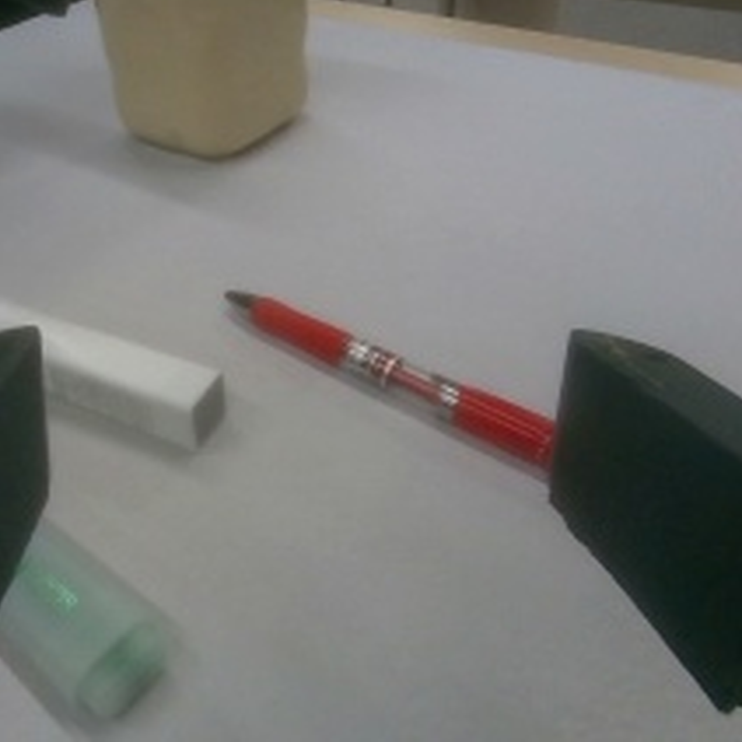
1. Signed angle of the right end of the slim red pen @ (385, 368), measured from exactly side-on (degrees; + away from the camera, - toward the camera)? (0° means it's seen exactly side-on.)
-25
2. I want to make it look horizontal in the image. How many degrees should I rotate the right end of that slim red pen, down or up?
turn it up by 25 degrees
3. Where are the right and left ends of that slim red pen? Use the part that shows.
(557, 447) and (228, 296)
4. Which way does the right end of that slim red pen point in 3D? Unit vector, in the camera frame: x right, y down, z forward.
[0.83, 0.39, -0.41]
